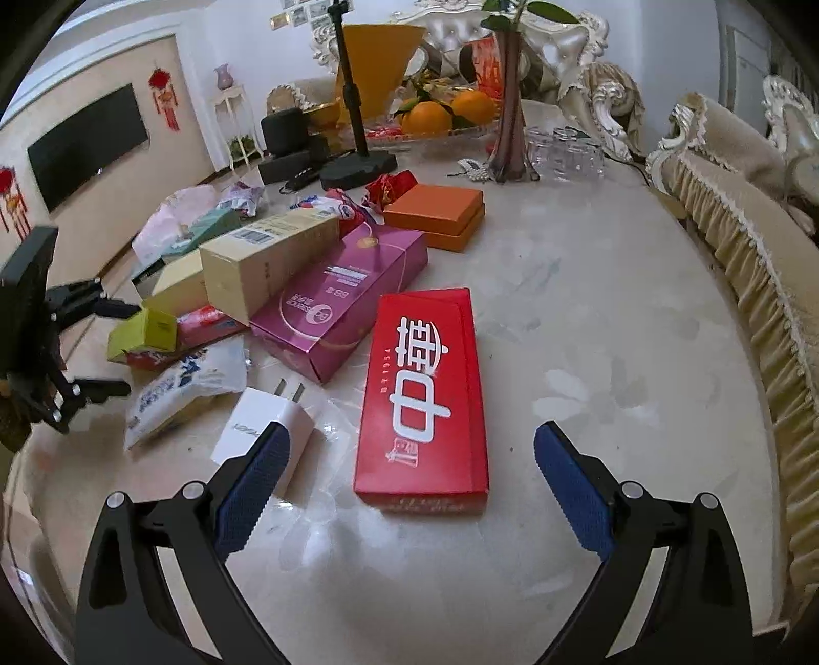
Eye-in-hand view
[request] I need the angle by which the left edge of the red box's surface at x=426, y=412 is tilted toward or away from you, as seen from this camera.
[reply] Away by 6°.
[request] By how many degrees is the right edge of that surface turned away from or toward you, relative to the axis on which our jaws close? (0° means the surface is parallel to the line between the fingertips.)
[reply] Toward by 7°.
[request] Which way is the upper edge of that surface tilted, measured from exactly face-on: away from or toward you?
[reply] Away.
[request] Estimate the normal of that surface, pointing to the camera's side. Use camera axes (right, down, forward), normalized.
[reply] x=-0.14, y=-0.66, z=-0.73
